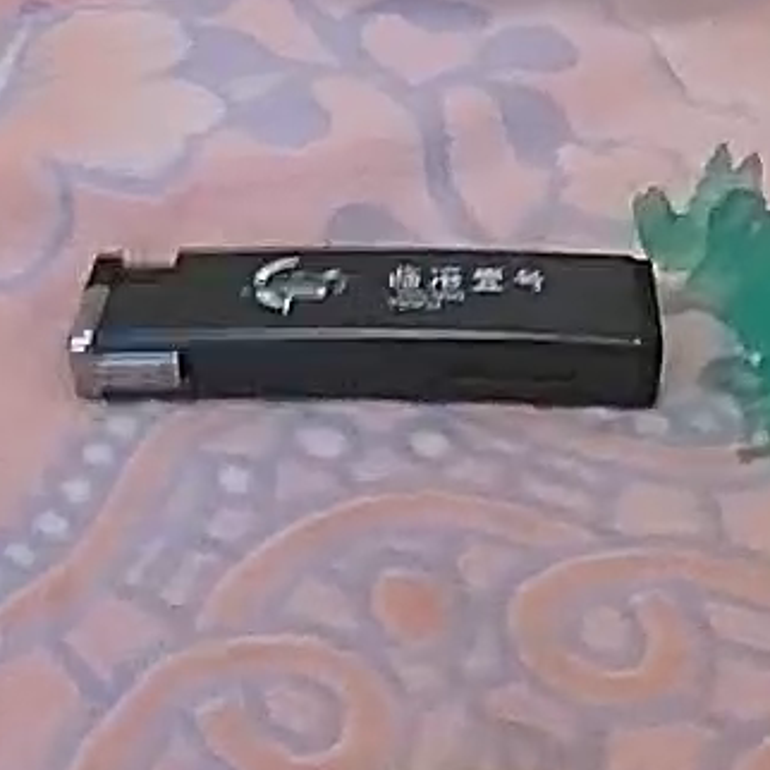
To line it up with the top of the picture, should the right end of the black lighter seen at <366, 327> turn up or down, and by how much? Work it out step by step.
Ends: right <664, 341>; left <68, 327>
Result: turn it 1 degree up

